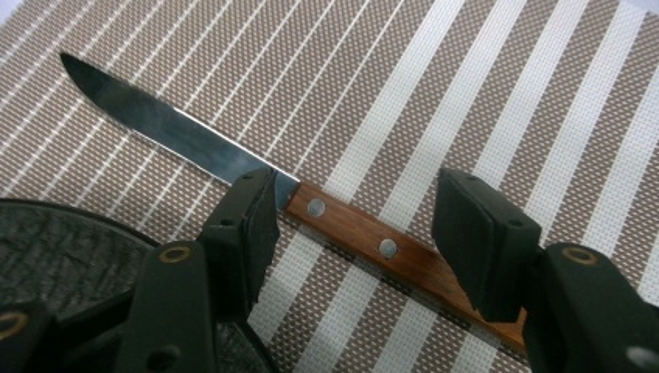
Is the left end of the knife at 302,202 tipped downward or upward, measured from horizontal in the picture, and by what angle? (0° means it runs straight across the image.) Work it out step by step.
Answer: Ends: left 58,60; right 531,334
Result: Up by 30°.
